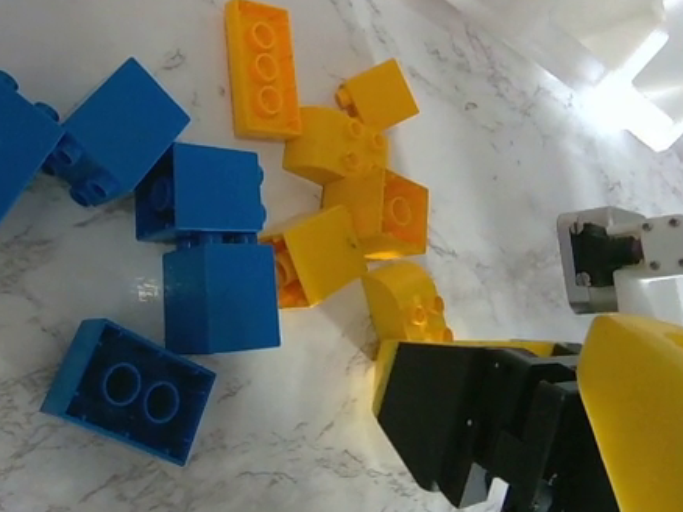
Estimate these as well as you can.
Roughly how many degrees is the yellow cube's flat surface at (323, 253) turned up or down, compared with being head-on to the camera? Up by 10°.
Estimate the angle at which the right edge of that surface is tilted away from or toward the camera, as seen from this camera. Away by 43°.
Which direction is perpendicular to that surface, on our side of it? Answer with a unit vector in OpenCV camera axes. x=0.69, y=-0.13, z=-0.71
